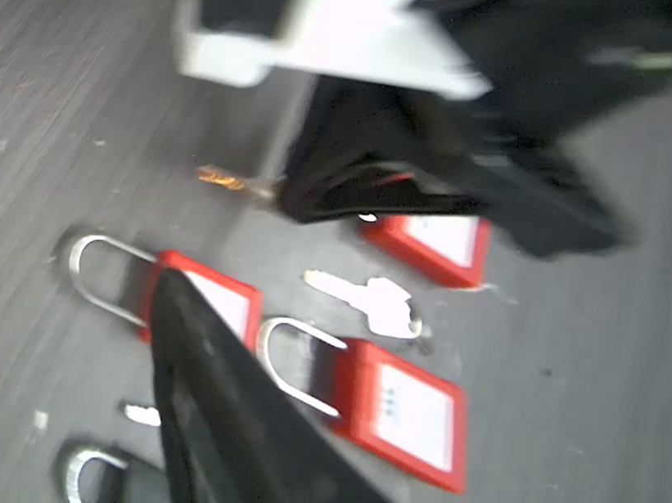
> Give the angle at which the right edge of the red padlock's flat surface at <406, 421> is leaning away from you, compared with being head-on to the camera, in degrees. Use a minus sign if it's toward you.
37
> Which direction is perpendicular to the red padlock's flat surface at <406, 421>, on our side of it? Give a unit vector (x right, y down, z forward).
[0.56, -0.11, -0.82]
